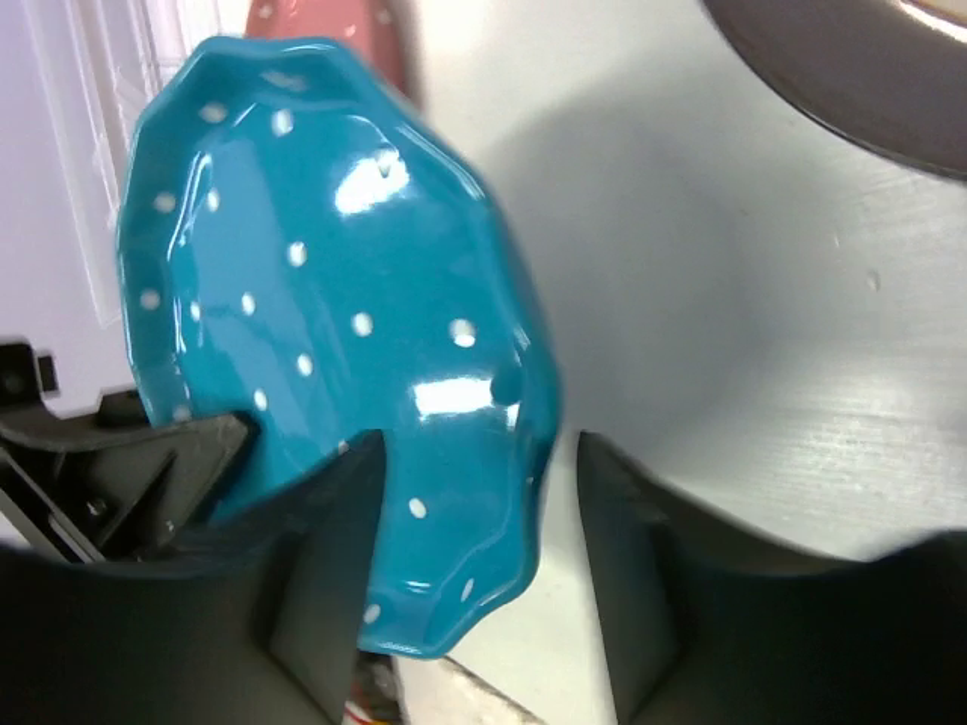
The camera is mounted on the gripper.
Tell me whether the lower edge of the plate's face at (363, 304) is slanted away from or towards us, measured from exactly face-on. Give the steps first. Normal (right, down, forward): (-0.60, 0.24, -0.76)
Result: away from us
